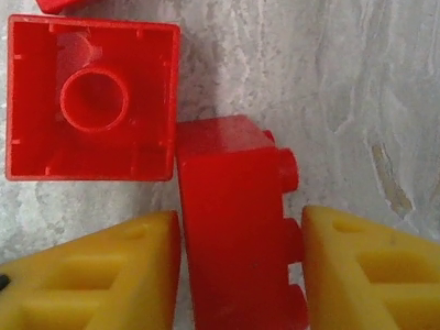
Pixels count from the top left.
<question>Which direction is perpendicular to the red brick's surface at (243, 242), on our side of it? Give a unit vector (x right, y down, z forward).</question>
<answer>[0.10, 0.30, -0.95]</answer>
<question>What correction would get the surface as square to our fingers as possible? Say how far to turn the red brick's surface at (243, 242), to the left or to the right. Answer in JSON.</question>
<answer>{"turn": "left", "degrees": 9}</answer>
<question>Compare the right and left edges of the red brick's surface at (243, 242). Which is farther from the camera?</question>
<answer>Right.</answer>
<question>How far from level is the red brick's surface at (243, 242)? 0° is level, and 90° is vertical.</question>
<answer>3 deg.</answer>
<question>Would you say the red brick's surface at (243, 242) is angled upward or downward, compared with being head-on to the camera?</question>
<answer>Down.</answer>
